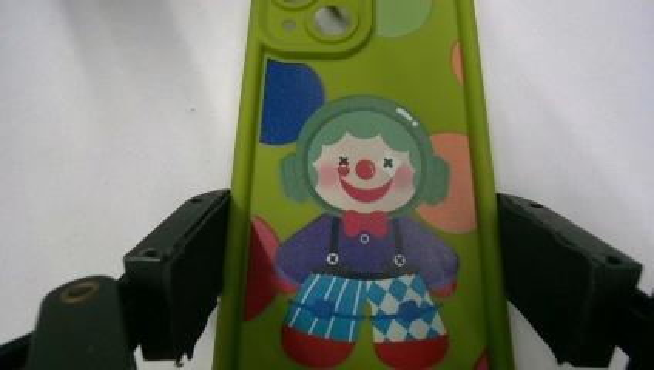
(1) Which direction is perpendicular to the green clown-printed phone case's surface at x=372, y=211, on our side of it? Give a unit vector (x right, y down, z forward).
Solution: [0.00, -0.25, -0.97]
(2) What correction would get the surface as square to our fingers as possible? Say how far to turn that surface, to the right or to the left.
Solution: turn it right by 1°
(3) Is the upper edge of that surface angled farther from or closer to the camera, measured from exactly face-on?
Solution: farther
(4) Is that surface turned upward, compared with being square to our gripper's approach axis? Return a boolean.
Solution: true
